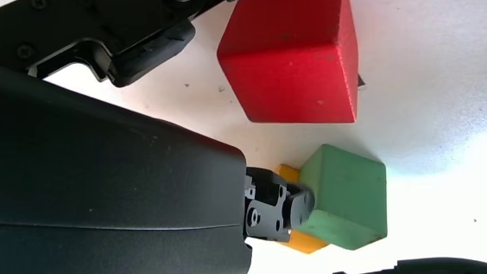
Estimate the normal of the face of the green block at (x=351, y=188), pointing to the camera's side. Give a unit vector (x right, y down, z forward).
(0.28, -0.42, -0.87)
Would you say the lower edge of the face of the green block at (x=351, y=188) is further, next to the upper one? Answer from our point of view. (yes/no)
no
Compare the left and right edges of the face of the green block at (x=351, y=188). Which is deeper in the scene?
right
